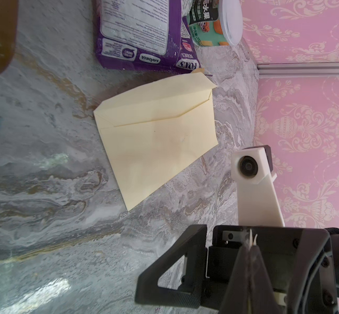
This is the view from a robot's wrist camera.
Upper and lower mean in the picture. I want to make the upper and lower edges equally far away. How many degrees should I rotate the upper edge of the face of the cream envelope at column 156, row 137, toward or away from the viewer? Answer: turn it away from the viewer by 5 degrees
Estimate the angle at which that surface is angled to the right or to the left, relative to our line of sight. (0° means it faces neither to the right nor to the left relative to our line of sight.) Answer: to the right by 44 degrees
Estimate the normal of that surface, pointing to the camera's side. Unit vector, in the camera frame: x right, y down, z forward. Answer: x=0.74, y=0.11, z=-0.67
